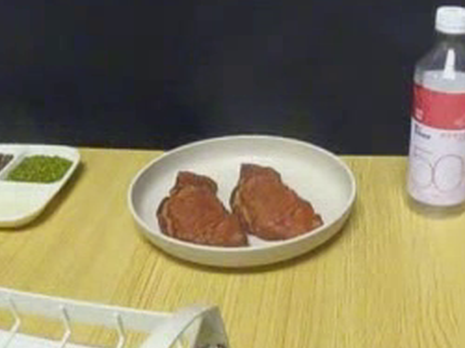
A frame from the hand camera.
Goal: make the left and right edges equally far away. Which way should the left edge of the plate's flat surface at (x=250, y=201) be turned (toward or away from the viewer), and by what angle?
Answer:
turn it toward the viewer by 7 deg
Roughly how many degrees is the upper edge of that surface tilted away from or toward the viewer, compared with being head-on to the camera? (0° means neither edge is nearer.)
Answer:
away from the viewer by 57 deg
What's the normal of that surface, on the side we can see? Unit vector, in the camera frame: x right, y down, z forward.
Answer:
(-0.08, -0.86, -0.50)
